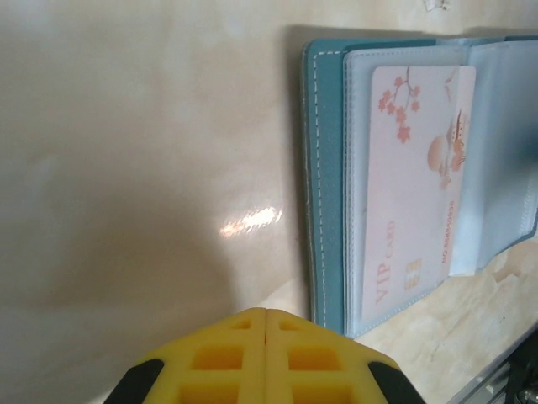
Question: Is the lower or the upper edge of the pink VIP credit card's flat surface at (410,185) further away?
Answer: The lower edge.

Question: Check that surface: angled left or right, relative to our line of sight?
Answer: Right.

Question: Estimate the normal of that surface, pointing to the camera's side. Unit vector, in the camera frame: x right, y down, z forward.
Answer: x=0.52, y=0.24, z=-0.82

